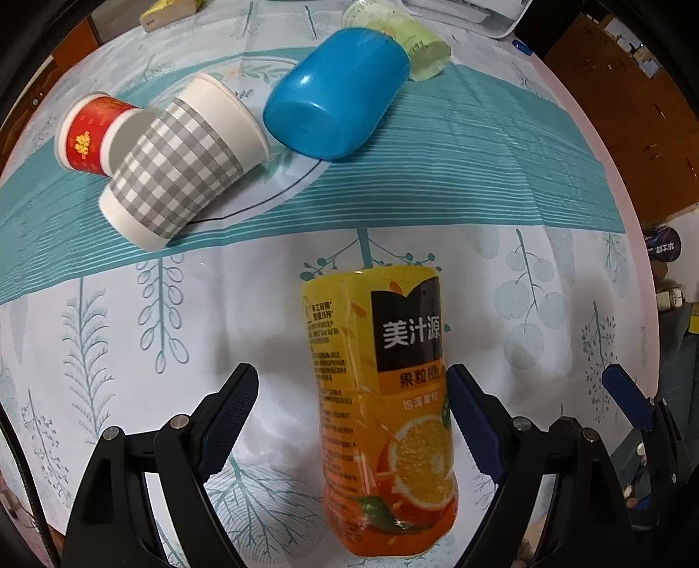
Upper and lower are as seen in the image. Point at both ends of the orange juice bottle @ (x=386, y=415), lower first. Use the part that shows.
(x=395, y=557) and (x=370, y=268)
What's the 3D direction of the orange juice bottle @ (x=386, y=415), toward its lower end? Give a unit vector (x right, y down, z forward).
x=0.10, y=0.97, z=-0.21
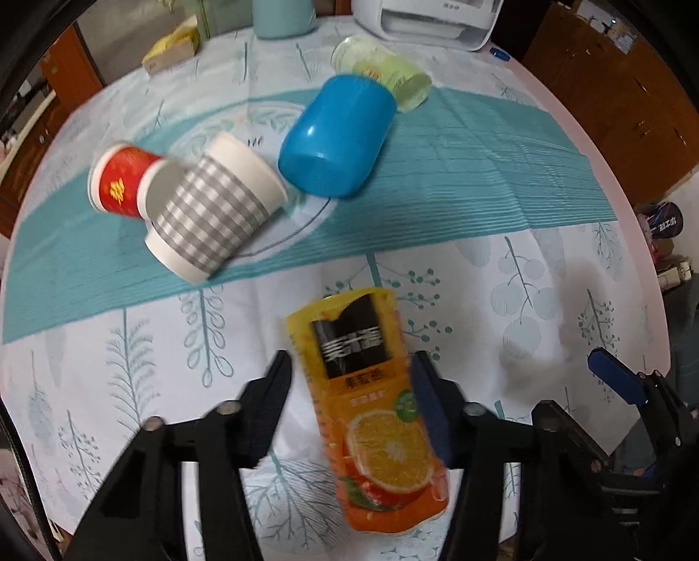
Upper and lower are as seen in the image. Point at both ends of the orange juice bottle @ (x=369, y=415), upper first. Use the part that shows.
(x=336, y=294) and (x=402, y=532)
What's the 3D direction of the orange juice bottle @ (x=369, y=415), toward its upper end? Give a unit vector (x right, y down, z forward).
x=-0.26, y=-0.91, z=0.31
